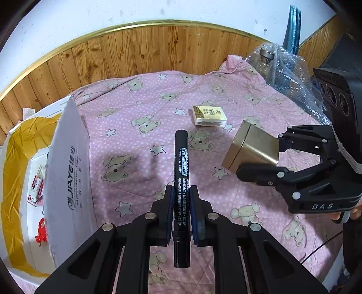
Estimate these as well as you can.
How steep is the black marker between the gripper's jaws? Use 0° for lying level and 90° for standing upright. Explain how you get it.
Ends: upper (181, 129); lower (182, 268)
Axis, lower to upper (right, down, forward): [0.00, -0.87, 0.49]
Up: [0.04, -0.61, -0.79]
Result: 8°
